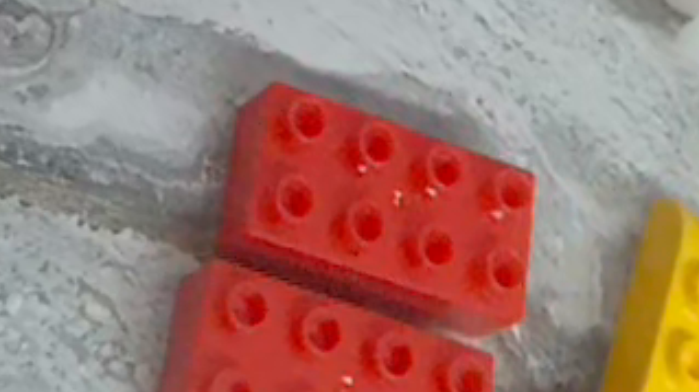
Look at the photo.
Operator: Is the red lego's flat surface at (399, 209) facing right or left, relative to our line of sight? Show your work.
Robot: Normal (right, down, forward): (0.44, -0.23, -0.87)
Result: Right.
